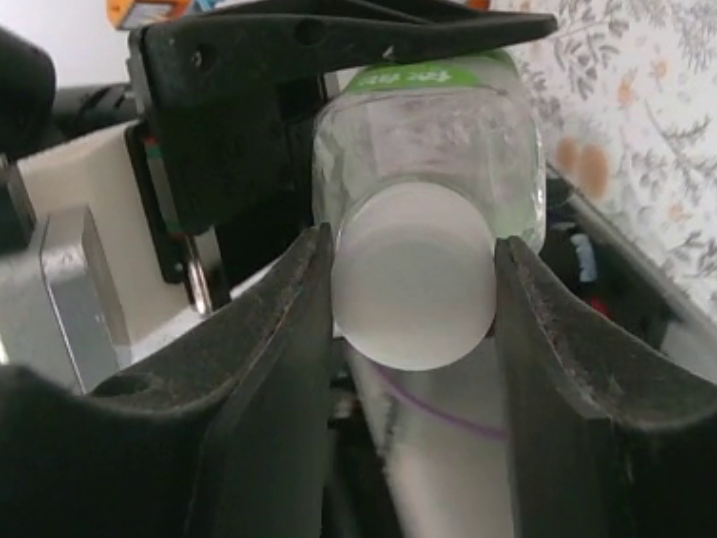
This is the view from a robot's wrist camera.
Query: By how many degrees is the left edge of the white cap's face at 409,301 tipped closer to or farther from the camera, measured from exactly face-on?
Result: 0°.
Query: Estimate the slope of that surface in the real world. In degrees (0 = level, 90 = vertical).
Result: 74°.
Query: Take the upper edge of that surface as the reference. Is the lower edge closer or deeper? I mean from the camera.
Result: Deeper.
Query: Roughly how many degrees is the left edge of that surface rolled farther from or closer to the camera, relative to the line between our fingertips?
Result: Closer to the camera by 1°.
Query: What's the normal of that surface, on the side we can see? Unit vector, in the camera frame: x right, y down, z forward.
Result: [-0.06, 0.49, -0.87]
